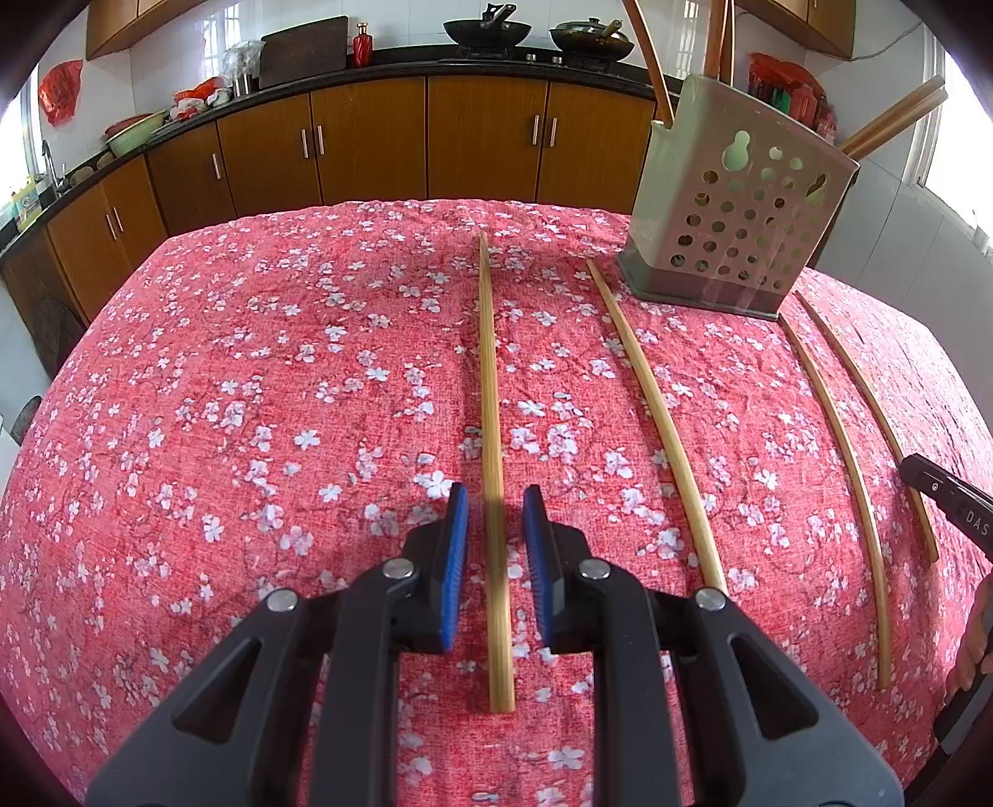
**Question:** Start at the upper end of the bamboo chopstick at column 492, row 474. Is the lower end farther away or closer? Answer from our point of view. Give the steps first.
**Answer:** Ends: lower column 503, row 713; upper column 483, row 233
Axis, upper to lower (right, down, forward): (0.04, 0.78, -0.62)
Result: Closer.

